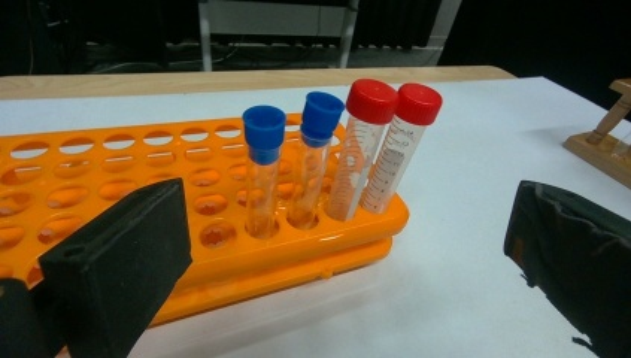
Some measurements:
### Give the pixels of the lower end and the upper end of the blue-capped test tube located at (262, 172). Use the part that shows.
(259, 237) and (265, 107)

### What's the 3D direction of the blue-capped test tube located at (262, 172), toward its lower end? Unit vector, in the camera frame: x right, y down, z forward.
x=-0.15, y=0.67, z=0.73

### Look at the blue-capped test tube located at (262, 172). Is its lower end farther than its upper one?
Yes.

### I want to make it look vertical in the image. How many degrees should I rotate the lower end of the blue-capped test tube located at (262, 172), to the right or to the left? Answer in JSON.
{"turn": "right", "degrees": 3}

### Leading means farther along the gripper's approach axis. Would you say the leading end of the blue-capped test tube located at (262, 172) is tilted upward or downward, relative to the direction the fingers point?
Down.

